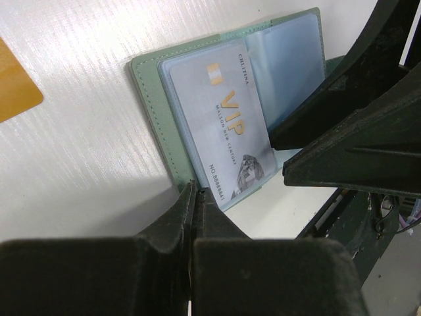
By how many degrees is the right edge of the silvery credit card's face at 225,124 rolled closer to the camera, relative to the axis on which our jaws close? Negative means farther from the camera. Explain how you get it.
Normal (right, down, forward): (0.56, 0.11, -0.82)
Line between the fingertips: (1.00, 0.00, -0.01)
Result: -34
